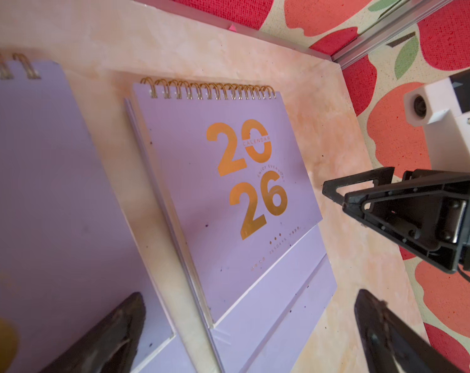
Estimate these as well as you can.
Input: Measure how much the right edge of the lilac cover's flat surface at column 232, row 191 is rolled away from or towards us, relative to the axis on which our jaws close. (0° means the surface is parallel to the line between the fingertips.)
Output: away by 42 deg
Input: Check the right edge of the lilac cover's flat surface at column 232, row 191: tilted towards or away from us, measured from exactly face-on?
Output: away
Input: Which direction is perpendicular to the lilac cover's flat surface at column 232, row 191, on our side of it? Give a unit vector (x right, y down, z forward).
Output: (0.62, -0.21, -0.76)
